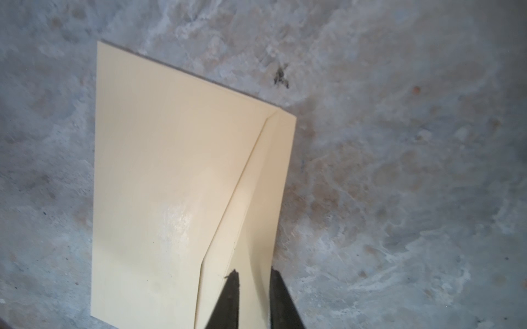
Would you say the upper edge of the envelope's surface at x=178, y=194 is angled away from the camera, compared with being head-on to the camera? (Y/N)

N

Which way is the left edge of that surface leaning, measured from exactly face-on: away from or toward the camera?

Away

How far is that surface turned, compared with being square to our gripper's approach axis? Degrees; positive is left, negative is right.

11

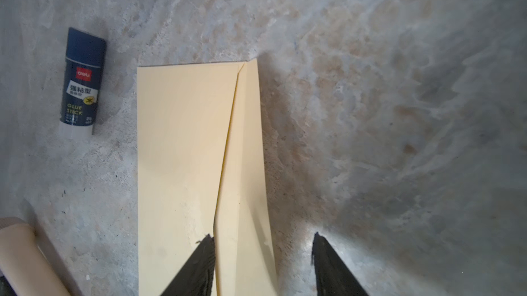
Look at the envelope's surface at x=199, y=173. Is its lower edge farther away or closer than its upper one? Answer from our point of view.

Farther away

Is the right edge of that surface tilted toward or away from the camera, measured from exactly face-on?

Toward

